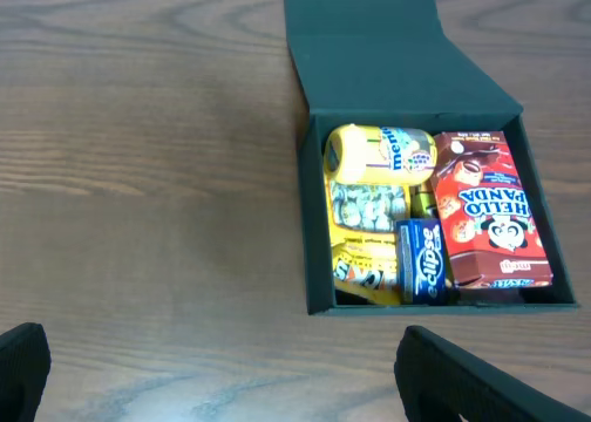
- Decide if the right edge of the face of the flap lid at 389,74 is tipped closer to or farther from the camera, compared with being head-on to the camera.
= Farther.
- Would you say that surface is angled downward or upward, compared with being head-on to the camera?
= Up.
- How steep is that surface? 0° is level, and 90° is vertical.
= 27 degrees.
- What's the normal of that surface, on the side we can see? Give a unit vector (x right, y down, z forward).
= (0.13, -0.71, -0.69)
